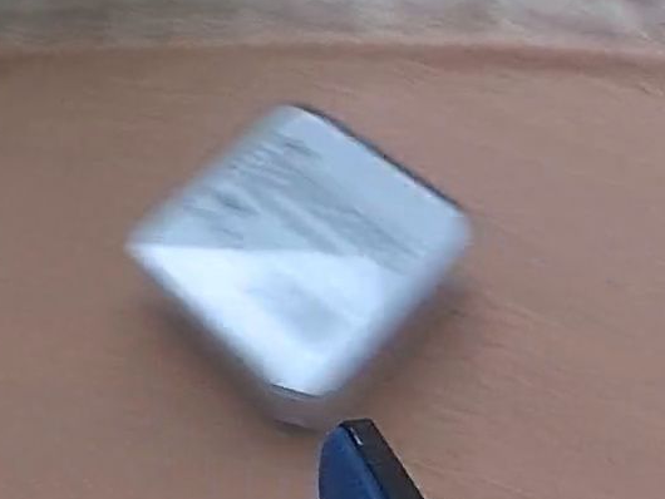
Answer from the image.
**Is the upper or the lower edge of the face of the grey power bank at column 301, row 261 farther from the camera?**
Upper

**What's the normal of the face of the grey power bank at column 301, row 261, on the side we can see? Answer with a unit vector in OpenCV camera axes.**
(-0.03, -0.50, -0.86)

